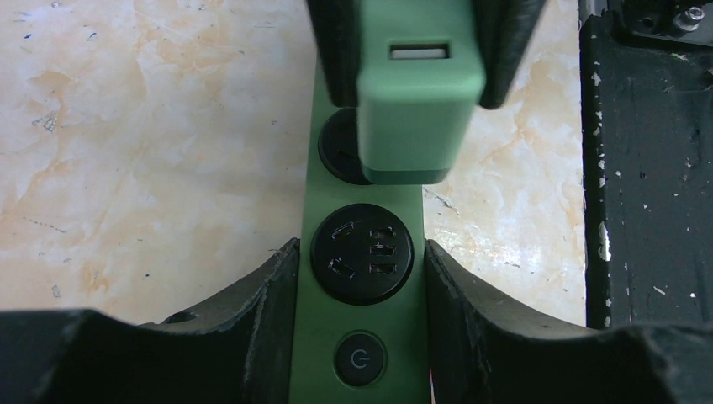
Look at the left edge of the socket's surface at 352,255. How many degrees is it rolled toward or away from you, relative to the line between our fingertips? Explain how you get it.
Normal (right, down, forward): [-0.01, -0.41, -0.91]
Line between the fingertips: [1.00, 0.00, -0.02]
Result: 0°.
